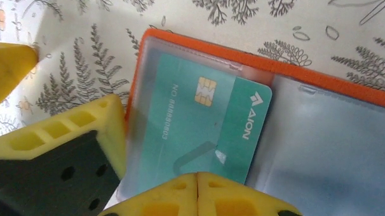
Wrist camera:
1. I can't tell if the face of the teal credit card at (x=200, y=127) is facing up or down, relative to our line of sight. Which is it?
down
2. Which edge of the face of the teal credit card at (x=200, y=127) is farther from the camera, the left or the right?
left
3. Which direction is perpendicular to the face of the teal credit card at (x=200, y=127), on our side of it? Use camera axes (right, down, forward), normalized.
x=-0.52, y=0.15, z=-0.84
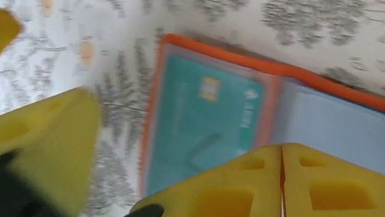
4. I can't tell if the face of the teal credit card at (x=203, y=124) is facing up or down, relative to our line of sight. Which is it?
down
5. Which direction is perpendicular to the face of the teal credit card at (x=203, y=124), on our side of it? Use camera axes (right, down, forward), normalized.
x=-0.58, y=0.24, z=-0.78
